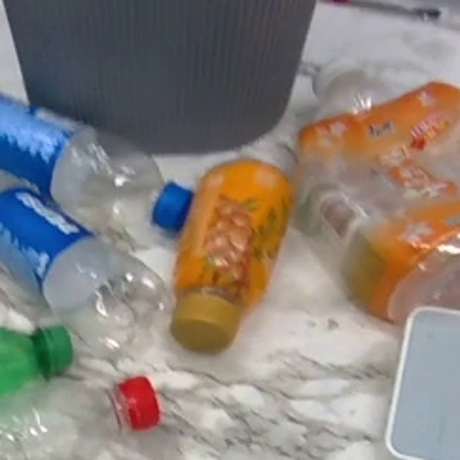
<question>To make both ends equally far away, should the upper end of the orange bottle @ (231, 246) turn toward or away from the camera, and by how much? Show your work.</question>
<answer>Ends: upper (273, 133); lower (192, 349)
Axis, lower to upper (right, down, forward): [0.28, -0.83, 0.48]
Result: turn it toward the camera by 28 deg</answer>
